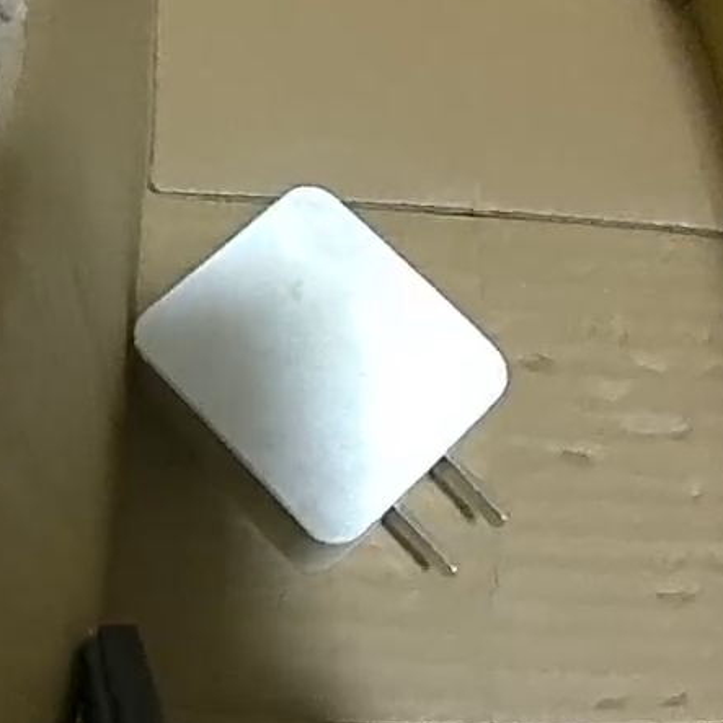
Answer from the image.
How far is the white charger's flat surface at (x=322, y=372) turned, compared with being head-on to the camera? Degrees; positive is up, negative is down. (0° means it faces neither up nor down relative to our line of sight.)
21

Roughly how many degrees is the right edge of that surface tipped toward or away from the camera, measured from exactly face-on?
10° away

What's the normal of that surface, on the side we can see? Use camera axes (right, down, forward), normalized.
[0.19, -0.36, -0.91]

